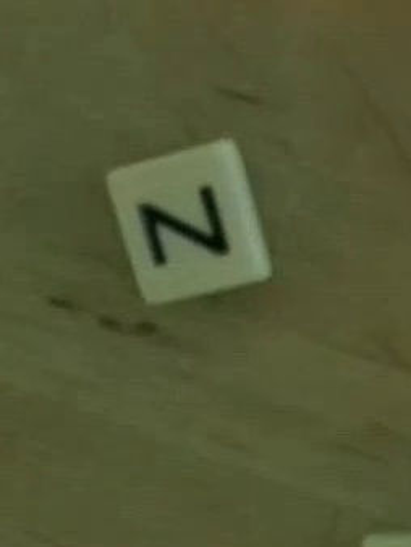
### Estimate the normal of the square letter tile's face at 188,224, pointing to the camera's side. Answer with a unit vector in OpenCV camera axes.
(-0.38, 0.16, -0.91)

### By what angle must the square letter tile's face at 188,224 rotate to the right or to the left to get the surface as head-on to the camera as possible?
turn it 23 degrees right

